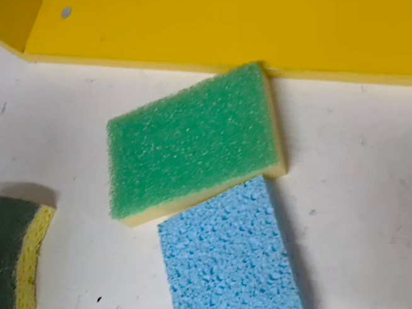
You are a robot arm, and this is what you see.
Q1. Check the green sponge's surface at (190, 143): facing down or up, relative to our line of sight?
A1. Up

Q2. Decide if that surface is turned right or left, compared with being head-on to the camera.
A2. Left

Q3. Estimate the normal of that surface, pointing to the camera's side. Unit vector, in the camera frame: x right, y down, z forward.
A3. [-0.51, -0.34, -0.79]

